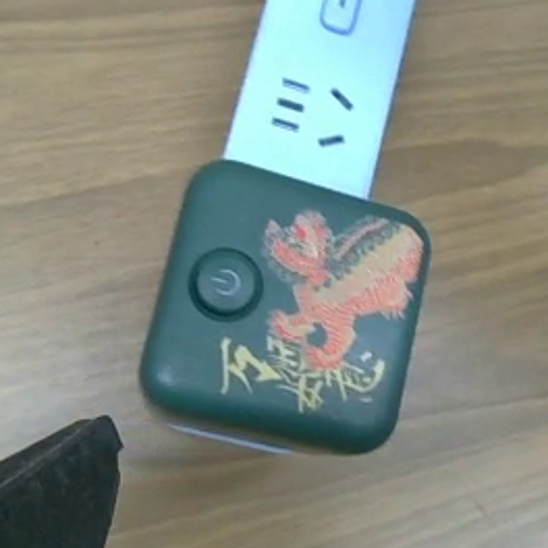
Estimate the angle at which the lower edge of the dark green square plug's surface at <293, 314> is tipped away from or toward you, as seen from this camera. 9 degrees toward
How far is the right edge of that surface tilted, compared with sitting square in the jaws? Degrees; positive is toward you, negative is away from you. -16
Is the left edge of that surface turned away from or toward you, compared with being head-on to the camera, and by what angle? 10 degrees toward
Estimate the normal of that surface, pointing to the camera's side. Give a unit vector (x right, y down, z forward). (0.16, -0.20, -0.97)
